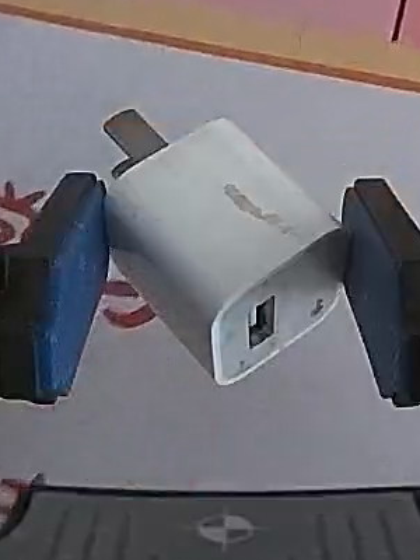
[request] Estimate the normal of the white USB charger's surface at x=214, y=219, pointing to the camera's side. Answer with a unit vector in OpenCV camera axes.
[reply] (-0.06, -0.55, -0.83)
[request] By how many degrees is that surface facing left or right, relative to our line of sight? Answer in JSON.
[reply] {"direction": "left", "degrees": 4}
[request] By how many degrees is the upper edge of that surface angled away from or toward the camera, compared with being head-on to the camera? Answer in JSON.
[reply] {"direction": "away", "degrees": 37}
